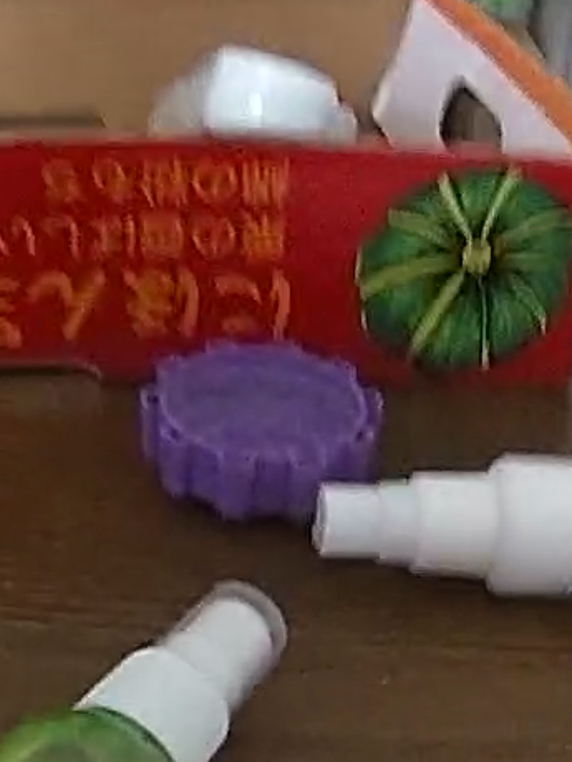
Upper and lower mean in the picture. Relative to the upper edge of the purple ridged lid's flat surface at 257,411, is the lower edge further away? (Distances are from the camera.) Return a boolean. false
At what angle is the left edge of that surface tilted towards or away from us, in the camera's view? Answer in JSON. {"direction": "towards", "degrees": 6}
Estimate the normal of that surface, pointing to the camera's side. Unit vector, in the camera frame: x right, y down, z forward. [0.07, -0.85, -0.53]
